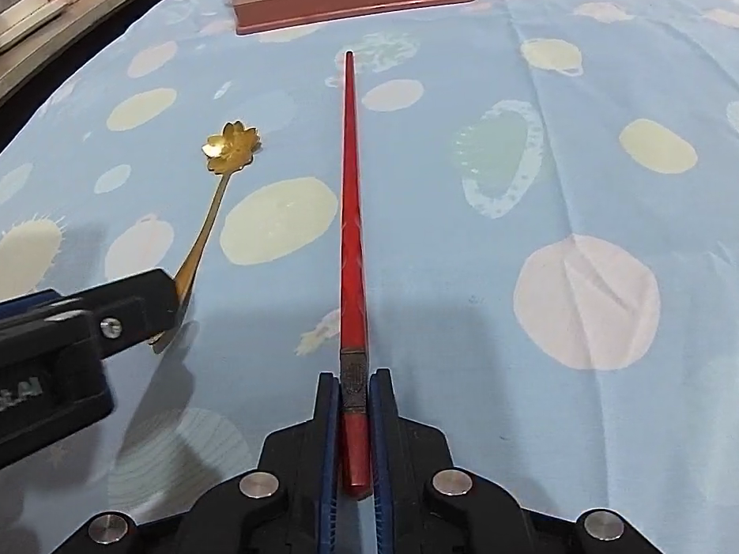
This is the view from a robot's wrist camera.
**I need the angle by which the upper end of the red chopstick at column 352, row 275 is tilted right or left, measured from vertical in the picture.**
Left by 1 degree

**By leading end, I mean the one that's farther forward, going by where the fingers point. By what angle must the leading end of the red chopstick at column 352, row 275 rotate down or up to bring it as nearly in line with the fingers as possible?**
Turn it down by 31 degrees

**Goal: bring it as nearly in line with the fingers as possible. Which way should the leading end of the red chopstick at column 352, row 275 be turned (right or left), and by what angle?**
Turn it right by 1 degree

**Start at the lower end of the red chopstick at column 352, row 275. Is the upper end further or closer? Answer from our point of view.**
Further

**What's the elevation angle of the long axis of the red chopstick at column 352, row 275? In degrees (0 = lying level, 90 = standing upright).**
2 degrees

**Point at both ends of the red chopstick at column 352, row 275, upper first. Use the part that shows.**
column 348, row 51 and column 357, row 499

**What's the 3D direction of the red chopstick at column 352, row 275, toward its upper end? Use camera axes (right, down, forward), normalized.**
(-0.04, -0.73, 0.68)

